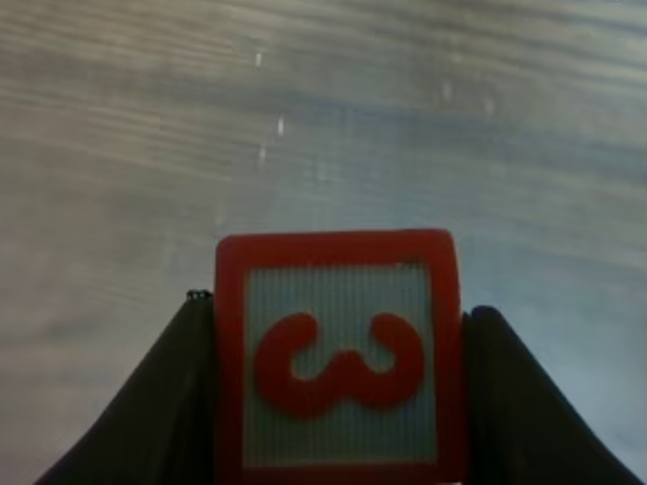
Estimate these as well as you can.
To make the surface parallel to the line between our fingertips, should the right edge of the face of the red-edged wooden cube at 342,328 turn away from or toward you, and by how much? 0°
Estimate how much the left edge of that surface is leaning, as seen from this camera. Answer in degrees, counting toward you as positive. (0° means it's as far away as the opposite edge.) -2
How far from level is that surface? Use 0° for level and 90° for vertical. 29°
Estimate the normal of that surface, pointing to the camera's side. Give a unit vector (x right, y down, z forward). (-0.07, -0.10, -0.99)
